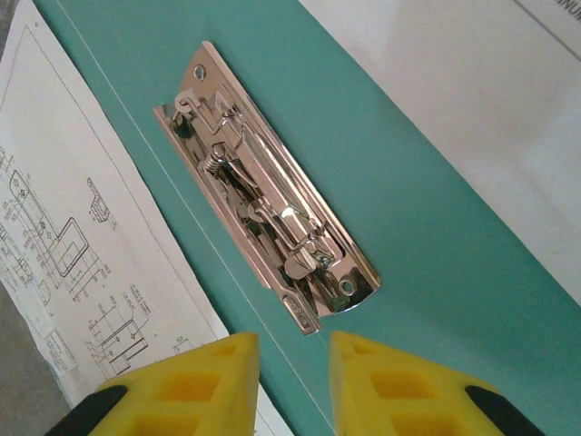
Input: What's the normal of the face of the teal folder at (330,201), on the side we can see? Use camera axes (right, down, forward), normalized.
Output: x=-0.55, y=0.24, z=-0.80
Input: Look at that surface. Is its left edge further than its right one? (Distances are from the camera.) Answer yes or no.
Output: yes
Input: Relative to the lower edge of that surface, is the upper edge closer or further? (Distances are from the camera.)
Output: closer
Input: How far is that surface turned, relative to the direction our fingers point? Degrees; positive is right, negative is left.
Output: -33
